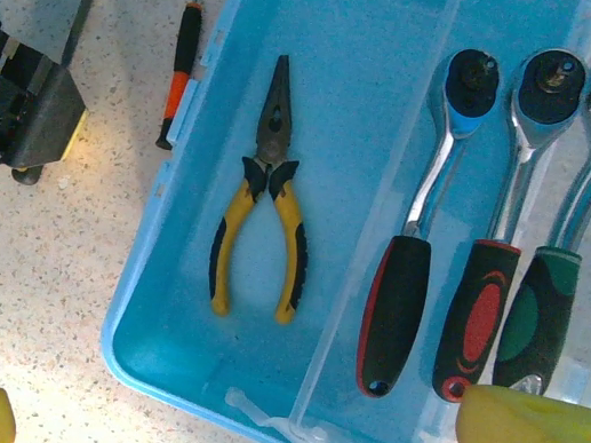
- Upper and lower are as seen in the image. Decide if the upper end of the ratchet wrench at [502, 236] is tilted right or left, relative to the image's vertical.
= Right
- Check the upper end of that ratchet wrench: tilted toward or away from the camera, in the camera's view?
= Away from the camera
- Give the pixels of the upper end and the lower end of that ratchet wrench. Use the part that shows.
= [560, 49] and [449, 401]
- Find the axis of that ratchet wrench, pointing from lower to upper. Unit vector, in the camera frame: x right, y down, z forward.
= [0.32, -0.93, 0.16]
